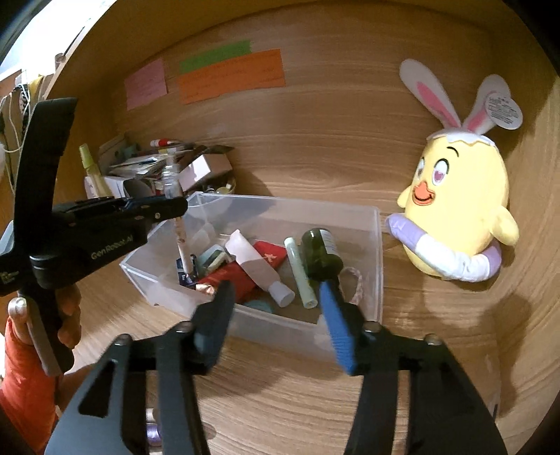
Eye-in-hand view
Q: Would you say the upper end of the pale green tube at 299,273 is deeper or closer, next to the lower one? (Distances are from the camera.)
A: Deeper.
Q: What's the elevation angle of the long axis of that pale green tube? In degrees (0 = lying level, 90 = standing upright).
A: 4°.
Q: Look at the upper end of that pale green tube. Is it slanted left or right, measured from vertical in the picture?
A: Left.
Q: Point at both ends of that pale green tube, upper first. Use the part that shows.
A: 287,237 and 311,308
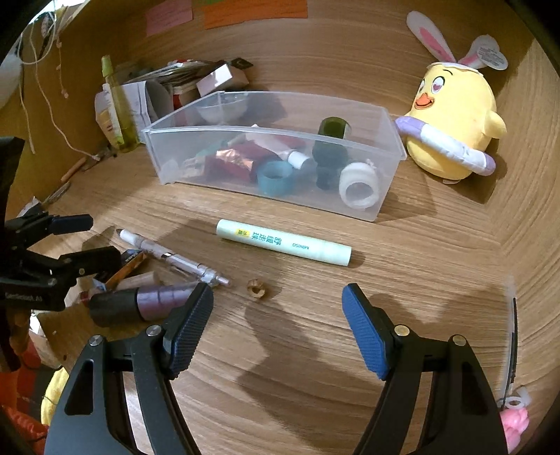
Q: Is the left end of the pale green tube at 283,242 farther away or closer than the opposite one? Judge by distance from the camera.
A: Farther away.
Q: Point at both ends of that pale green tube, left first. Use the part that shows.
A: 216,226 and 350,258
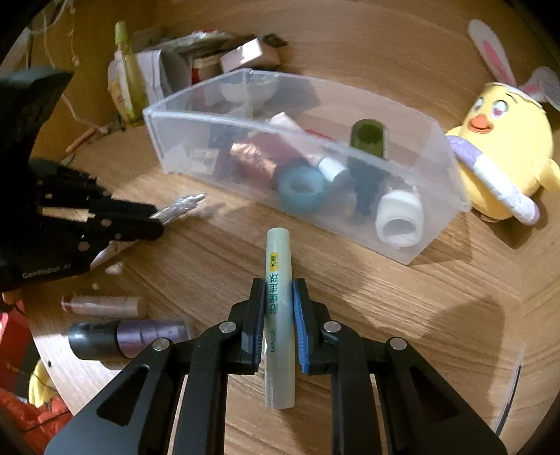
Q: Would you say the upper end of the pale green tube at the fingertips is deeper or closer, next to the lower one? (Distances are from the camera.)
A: Deeper.
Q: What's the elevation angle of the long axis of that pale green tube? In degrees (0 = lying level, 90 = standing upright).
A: 5°.
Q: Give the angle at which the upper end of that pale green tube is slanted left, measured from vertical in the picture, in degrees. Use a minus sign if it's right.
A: 0
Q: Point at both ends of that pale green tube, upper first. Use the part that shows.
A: 280,227 and 279,408
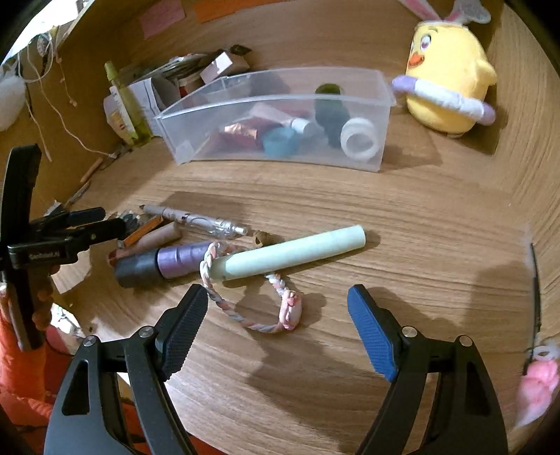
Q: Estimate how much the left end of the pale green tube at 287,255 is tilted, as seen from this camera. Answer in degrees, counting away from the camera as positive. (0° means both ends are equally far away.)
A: -4
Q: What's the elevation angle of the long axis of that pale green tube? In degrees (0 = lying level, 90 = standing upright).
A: 3°.
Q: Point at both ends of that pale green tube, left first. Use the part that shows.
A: 208,272 and 365,234
